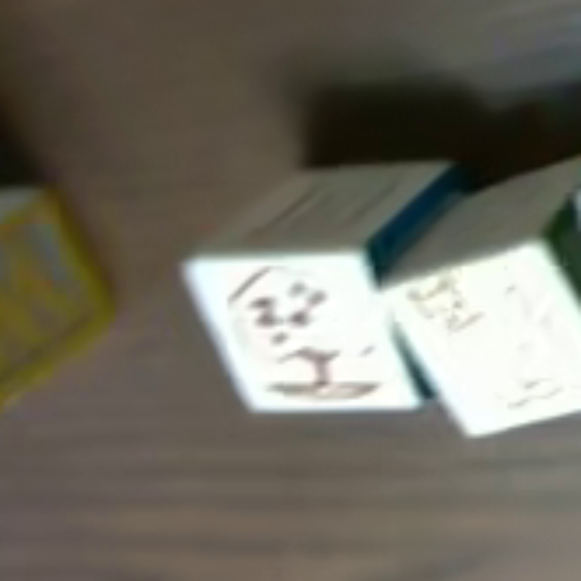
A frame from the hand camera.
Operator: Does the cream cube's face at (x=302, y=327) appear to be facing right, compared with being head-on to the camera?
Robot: no
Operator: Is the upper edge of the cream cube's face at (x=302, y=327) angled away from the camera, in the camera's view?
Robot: no
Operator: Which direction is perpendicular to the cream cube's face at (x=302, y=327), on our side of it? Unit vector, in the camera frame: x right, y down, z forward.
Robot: x=-0.54, y=0.51, z=-0.67
